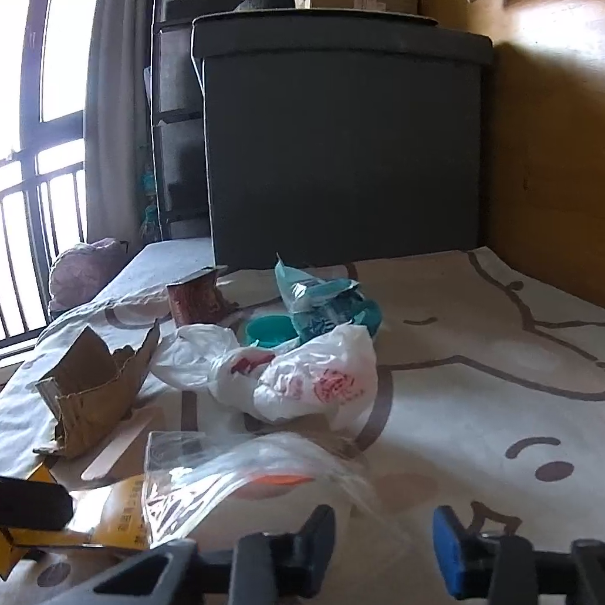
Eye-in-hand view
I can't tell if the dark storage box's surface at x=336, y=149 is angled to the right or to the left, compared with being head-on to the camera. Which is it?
right
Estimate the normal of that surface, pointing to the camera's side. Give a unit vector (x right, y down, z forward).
[0.16, 0.28, -0.95]
